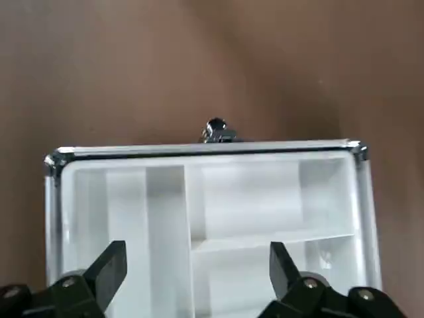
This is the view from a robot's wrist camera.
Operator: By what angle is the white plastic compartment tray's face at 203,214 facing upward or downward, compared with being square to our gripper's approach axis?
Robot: 11° upward.
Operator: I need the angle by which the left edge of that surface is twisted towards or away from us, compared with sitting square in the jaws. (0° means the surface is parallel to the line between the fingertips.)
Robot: 12° towards us.
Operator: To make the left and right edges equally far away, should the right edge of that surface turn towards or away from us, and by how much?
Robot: Turn it 9° towards us.
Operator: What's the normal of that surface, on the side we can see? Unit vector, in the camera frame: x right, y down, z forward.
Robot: x=0.19, y=-0.08, z=-0.98
